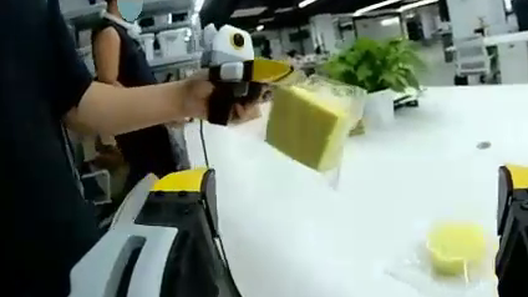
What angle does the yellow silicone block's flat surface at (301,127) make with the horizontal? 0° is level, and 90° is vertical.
74°
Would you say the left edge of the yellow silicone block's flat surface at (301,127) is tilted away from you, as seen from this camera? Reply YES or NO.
YES
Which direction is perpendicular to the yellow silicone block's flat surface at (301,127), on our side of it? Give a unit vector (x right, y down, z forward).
[-0.75, 0.14, -0.64]
